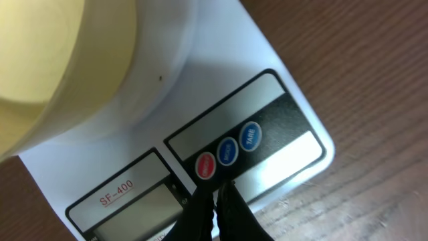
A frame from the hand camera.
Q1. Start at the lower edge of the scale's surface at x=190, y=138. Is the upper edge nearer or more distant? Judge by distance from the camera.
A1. Nearer.

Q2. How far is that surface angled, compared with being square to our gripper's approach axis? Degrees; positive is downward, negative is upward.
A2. -20

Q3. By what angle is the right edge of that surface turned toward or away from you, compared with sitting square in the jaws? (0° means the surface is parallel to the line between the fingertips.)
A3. Toward me by 3 deg.

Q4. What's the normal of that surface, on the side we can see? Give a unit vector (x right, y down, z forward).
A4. x=-0.07, y=0.11, z=-0.99

